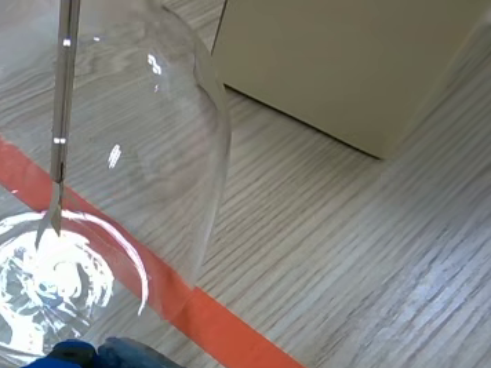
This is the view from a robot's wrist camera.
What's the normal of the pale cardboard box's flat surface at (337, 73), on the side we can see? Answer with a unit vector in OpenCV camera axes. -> (-0.46, 0.44, -0.77)
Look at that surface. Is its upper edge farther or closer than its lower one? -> closer
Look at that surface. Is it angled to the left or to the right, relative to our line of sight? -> to the left
